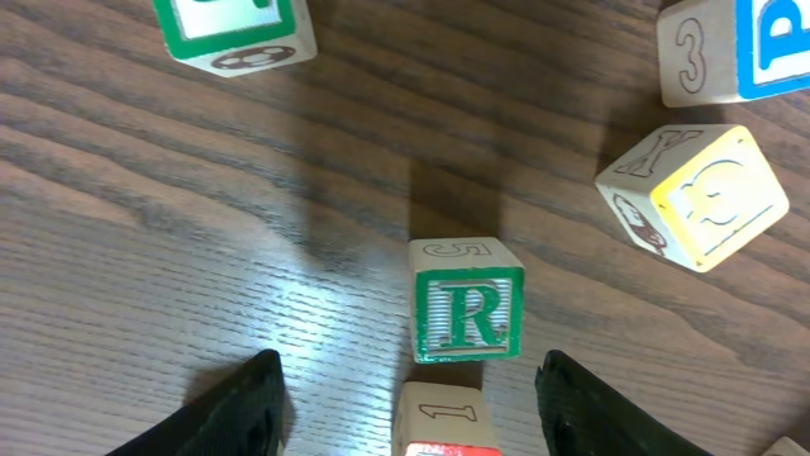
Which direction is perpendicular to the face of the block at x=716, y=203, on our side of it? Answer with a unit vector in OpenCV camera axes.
[0.06, 0.23, -0.97]
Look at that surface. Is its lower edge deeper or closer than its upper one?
deeper
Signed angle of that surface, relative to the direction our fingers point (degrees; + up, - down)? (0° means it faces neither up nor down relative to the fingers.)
12
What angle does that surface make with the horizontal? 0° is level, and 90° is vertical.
0 deg
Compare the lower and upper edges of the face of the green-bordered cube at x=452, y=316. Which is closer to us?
upper
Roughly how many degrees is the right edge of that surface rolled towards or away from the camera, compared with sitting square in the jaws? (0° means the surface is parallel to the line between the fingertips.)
4 deg away
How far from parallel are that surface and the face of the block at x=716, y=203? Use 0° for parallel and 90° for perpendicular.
1 deg
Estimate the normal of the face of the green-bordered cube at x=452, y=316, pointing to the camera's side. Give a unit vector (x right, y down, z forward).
[0.07, 0.24, -0.97]
